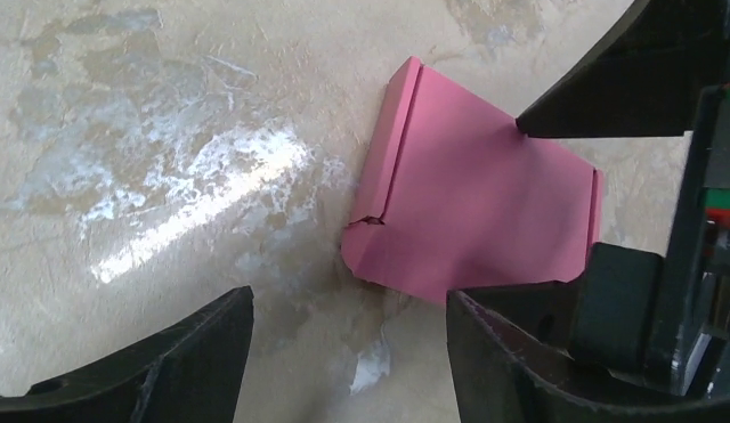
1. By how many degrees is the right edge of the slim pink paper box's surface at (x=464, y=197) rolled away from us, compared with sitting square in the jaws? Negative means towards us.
25
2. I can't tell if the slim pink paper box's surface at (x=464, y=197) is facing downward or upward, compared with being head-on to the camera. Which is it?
Up
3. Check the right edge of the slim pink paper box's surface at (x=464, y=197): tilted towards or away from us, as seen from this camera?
Away
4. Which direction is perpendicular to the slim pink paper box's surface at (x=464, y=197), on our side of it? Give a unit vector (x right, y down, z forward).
x=0.42, y=-0.19, z=-0.89
